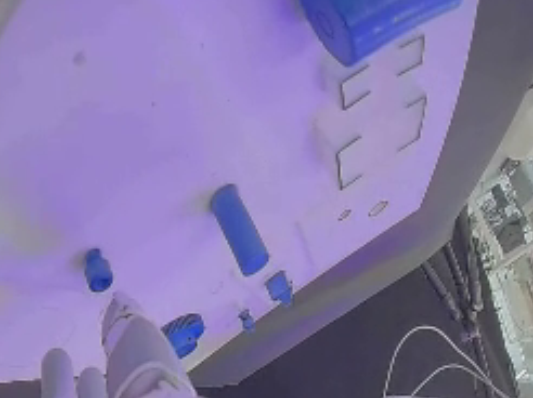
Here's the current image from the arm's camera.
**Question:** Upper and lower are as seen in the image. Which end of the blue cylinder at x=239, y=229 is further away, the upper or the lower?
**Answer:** The upper end

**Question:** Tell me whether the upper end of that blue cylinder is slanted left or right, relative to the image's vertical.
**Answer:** Left

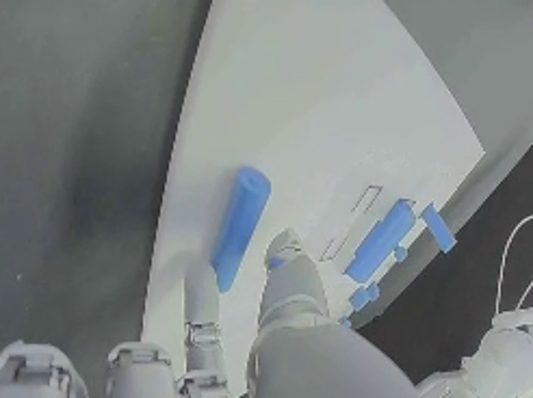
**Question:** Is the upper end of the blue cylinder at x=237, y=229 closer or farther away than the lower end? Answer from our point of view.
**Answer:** Closer

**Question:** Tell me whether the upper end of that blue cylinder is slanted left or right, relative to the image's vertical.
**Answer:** Right

